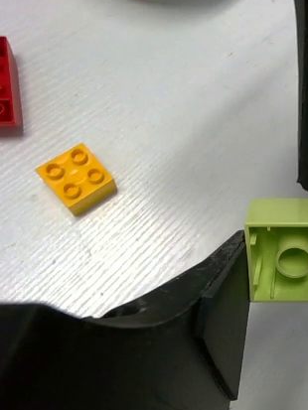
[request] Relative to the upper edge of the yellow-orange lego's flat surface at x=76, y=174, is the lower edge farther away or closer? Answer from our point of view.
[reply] Closer.
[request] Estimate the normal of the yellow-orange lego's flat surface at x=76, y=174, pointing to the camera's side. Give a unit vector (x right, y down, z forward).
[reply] (-0.01, -0.28, -0.96)
